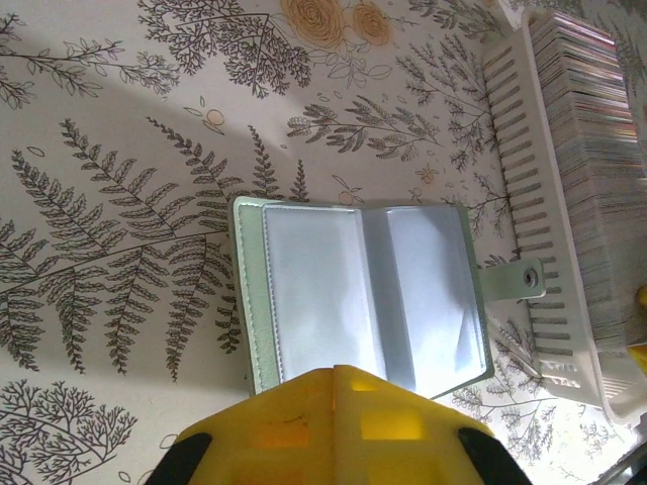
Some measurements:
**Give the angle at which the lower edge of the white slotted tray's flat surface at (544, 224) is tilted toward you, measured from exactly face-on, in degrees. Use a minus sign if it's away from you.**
-5

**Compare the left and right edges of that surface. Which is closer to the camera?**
Right

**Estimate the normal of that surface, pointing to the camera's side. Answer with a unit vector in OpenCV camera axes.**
(-0.96, 0.08, -0.28)

